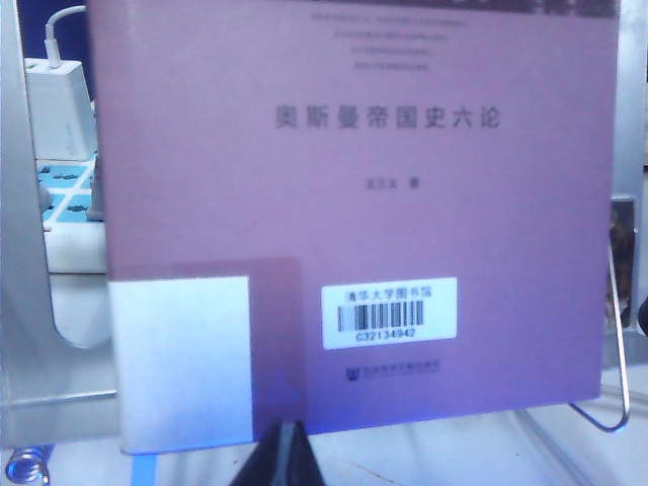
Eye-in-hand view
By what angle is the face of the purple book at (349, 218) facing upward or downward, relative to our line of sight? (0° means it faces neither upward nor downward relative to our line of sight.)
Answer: Downward by 6 degrees.
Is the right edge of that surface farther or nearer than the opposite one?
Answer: Farther.
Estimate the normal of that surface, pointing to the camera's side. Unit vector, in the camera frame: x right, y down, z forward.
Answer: (0.18, 0.16, -0.97)
